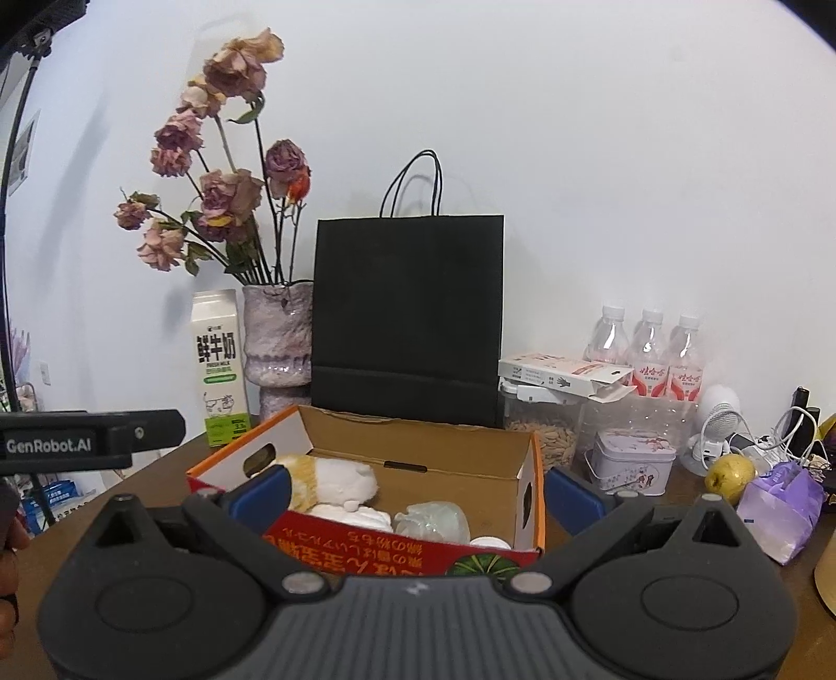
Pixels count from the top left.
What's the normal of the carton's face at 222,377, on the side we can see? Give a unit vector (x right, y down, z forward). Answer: x=0.40, y=0.15, z=-0.90
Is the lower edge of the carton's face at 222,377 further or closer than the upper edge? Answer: Further
